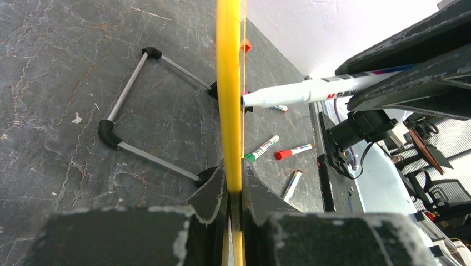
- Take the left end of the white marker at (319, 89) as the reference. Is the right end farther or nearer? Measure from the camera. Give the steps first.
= Ends: right (415, 70); left (242, 104)
Axis, left to right (right, down, forward): [0.95, -0.21, 0.23]
Result: farther
